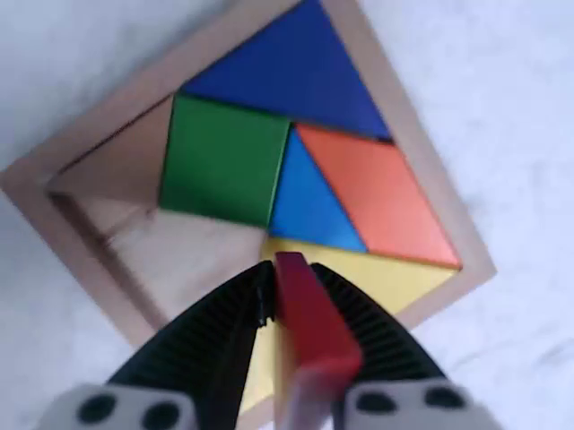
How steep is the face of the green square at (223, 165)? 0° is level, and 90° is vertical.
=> 2°
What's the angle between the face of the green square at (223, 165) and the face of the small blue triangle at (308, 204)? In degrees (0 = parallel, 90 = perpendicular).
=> 1°
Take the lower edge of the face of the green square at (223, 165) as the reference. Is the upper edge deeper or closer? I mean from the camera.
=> Closer
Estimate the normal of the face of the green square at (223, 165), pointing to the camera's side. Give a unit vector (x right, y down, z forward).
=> [0.13, 0.26, -0.96]
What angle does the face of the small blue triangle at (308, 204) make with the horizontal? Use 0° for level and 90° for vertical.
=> 2°
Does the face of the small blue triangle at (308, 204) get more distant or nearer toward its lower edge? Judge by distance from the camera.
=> More distant
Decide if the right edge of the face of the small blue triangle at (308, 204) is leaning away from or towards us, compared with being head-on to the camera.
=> Away from us
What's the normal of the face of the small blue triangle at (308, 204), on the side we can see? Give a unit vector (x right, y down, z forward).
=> [0.16, 0.26, -0.95]
